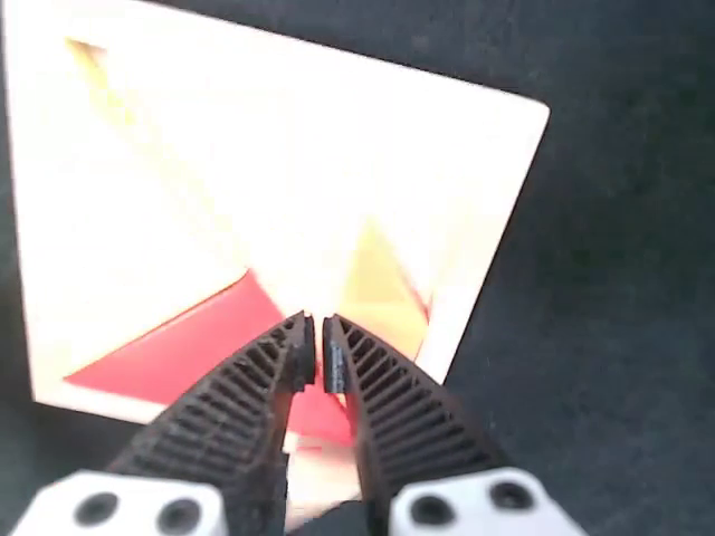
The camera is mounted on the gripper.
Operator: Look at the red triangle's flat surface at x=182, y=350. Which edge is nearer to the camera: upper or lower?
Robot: Upper.
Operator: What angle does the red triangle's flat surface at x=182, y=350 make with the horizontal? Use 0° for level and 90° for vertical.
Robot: 3°.
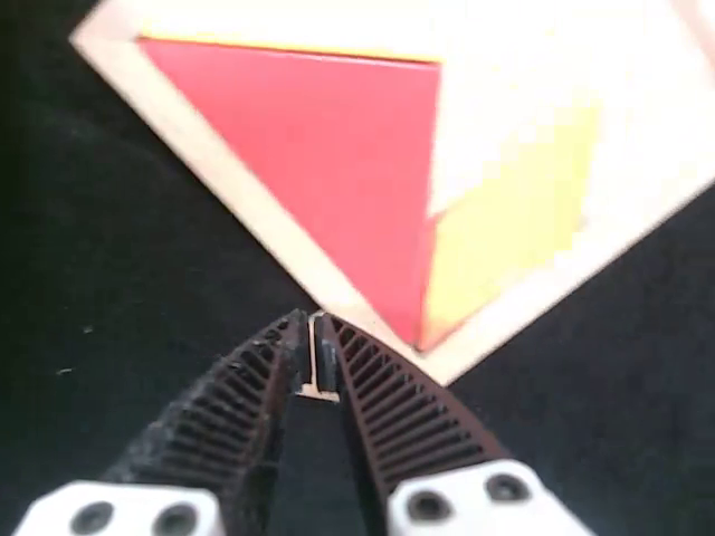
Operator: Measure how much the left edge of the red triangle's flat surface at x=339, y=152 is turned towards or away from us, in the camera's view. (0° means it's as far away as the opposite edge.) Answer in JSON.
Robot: {"direction": "away", "degrees": 2}
